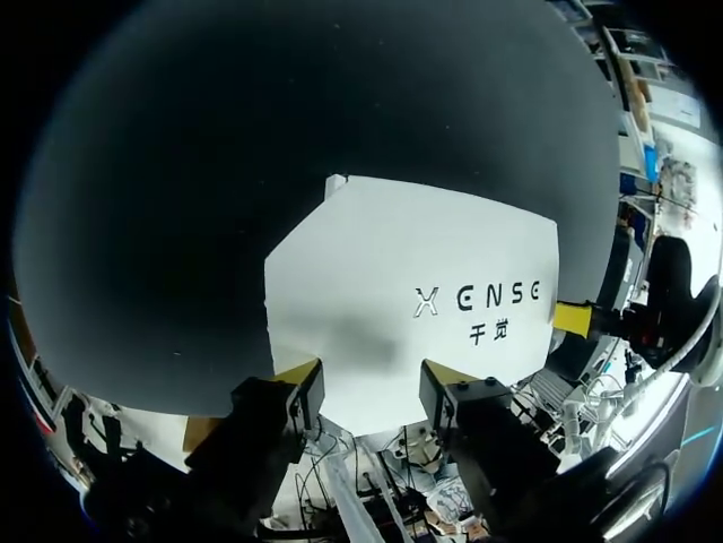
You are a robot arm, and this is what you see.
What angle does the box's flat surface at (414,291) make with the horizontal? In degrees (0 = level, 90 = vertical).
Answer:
13°.
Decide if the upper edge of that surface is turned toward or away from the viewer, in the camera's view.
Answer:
Toward the viewer.
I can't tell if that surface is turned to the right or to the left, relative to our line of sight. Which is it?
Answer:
To the right.
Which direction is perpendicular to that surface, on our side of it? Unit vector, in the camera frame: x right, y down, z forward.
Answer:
x=0.29, y=0.09, z=-0.95
